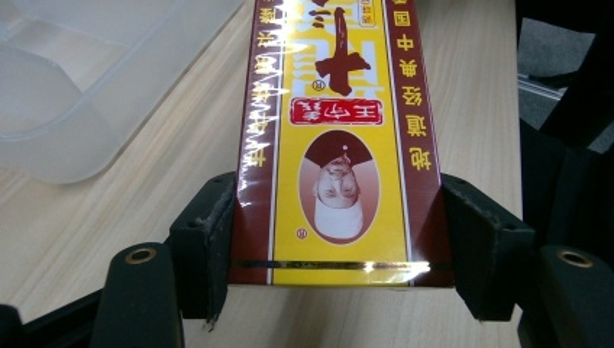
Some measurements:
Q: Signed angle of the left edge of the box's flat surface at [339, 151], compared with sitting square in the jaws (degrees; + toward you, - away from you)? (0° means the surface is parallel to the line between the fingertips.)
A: 0
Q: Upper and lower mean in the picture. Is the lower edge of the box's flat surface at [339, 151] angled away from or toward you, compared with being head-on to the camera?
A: Toward.
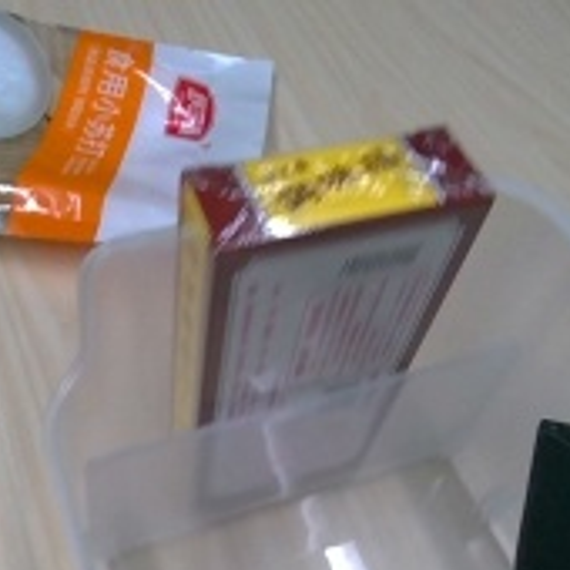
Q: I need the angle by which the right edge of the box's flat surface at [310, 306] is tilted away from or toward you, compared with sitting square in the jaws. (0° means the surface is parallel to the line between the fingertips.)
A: Away by 16 deg.
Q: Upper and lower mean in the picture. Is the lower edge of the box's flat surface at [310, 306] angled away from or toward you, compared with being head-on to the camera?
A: Away.
